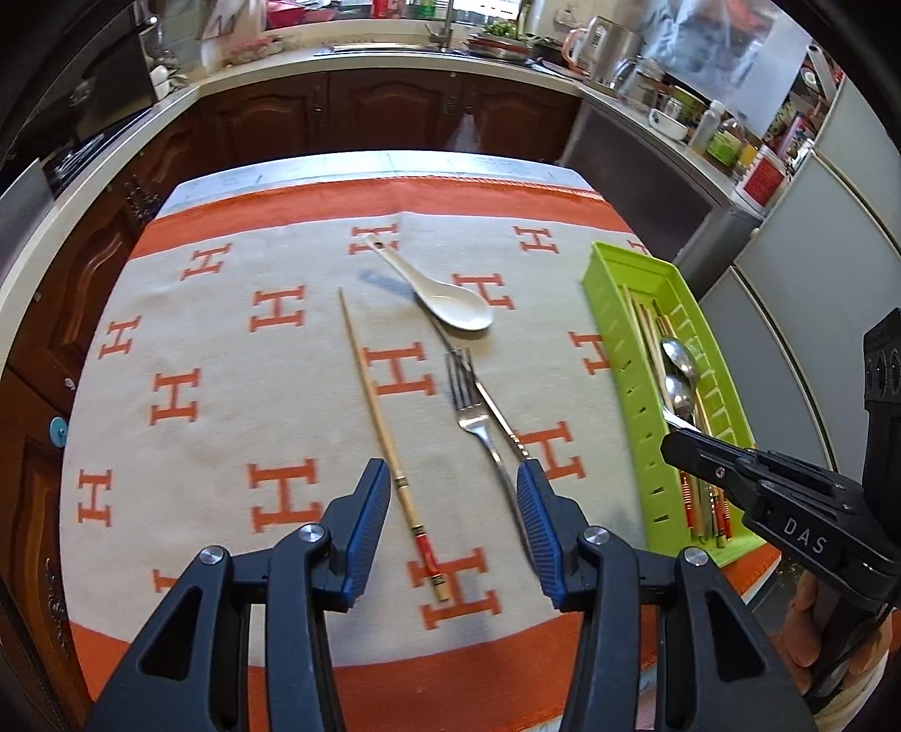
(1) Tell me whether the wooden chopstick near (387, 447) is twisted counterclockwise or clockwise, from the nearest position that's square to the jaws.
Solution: counterclockwise
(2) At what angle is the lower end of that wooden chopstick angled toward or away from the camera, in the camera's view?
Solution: toward by 23 degrees
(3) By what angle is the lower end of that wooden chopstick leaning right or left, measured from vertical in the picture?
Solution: right by 19 degrees
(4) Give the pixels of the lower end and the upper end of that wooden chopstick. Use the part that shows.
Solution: (446, 600) and (340, 288)
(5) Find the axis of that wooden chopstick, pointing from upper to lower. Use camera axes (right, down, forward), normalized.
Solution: [0.37, 0.81, -0.46]
